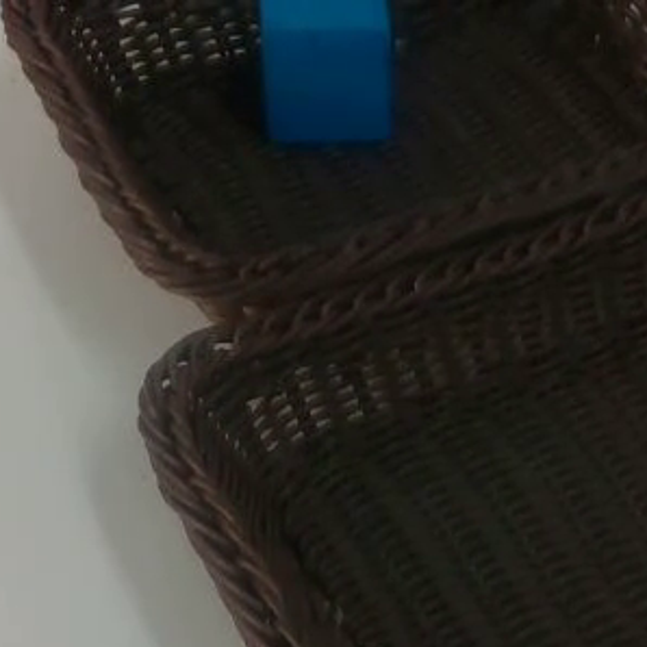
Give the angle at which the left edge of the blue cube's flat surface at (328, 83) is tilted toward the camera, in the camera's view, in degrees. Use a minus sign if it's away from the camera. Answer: 5
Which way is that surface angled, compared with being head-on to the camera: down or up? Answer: down
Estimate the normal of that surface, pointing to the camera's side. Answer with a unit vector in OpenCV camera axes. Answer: (0.08, 0.67, -0.74)
